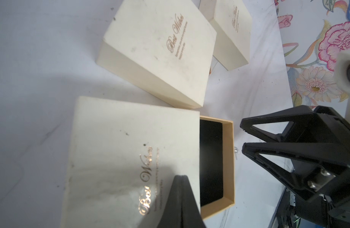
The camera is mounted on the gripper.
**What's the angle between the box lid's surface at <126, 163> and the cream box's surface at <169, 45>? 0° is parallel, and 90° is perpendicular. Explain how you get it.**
Normal (right, down, forward): [0.56, -0.11, -0.82]
Other normal: [0.57, -0.09, -0.81]
Result: 1 degree.

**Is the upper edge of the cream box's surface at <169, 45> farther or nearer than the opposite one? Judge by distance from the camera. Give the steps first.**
Normal (right, down, forward): [0.57, -0.09, -0.81]
Result: Farther.

